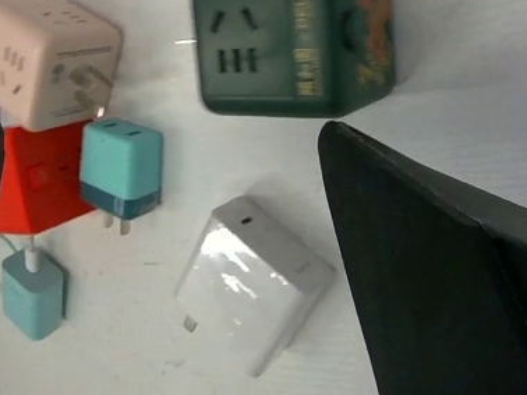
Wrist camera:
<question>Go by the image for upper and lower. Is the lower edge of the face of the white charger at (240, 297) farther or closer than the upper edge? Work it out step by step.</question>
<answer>Normal (right, down, forward): x=-0.51, y=0.28, z=-0.81
Result: Farther.</answer>
